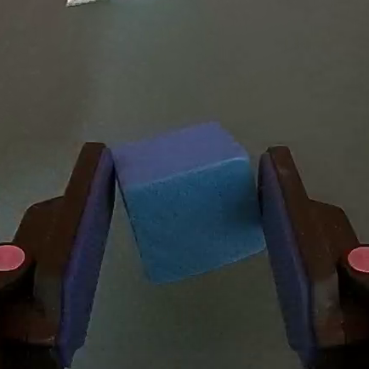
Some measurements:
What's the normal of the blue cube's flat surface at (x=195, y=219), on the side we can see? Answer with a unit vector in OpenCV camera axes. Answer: (0.15, 0.52, -0.84)
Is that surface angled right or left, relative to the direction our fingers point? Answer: Right
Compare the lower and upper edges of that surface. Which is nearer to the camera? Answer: Upper
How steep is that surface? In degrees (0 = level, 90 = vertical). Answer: 65°
